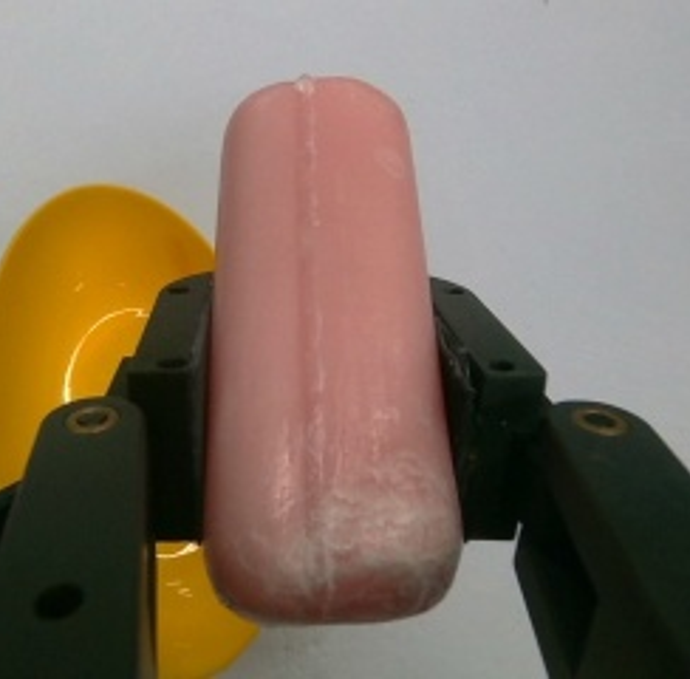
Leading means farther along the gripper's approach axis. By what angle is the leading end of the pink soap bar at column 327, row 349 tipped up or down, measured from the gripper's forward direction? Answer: Up by 49 degrees.
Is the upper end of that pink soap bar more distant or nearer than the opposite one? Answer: More distant.
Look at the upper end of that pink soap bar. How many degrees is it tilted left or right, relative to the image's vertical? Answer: Left by 1 degree.
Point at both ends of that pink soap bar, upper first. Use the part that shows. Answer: column 323, row 80 and column 331, row 621
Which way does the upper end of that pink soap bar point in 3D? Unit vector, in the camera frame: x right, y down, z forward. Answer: (-0.03, -0.92, 0.40)
